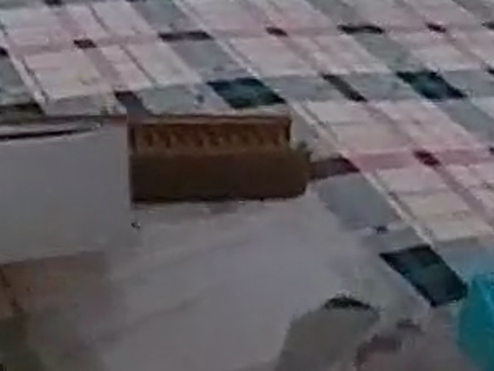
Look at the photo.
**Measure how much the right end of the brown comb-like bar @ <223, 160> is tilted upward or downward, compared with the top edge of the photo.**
1° downward

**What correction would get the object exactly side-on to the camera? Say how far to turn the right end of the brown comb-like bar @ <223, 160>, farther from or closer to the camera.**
turn it 19° closer to the camera

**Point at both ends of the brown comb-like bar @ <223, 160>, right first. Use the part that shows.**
<318, 162> and <128, 159>

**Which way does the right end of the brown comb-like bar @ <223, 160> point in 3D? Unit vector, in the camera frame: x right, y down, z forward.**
x=0.94, y=0.01, z=0.35

